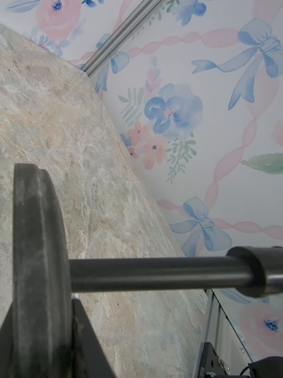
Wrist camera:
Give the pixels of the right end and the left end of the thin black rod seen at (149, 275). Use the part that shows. (252, 272) and (70, 277)
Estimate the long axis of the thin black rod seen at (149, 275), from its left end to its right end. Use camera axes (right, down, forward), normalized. (0.88, 0.00, 0.48)
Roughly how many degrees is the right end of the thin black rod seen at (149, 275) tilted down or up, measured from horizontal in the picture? 2° up
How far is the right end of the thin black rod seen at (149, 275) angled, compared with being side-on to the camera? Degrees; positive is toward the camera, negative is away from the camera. -32
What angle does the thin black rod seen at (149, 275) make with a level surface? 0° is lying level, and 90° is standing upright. 35°
